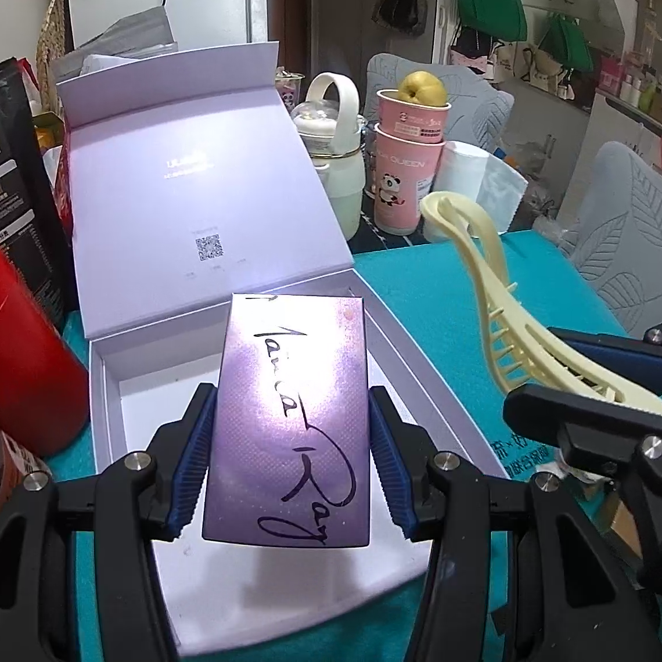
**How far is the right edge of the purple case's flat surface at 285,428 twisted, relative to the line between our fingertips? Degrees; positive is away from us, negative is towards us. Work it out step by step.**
Normal (right, down, forward): (0.12, -0.47, -0.88)
Line between the fingertips: (0.99, 0.00, 0.13)
Result: 0

